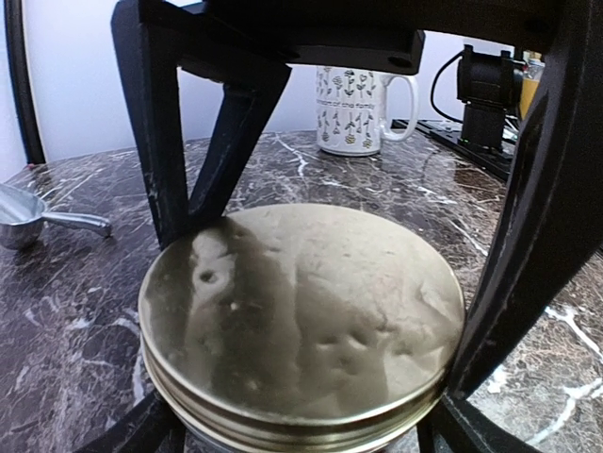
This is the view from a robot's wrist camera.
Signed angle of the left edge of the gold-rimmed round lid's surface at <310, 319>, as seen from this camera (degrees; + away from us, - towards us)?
-3

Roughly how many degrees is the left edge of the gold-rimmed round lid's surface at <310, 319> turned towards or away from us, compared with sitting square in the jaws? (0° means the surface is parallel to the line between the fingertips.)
2 degrees towards us

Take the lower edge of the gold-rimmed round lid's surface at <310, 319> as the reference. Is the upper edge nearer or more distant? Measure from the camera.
more distant

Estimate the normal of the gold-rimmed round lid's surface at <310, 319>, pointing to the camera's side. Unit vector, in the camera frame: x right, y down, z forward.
[0.02, -0.88, -0.48]

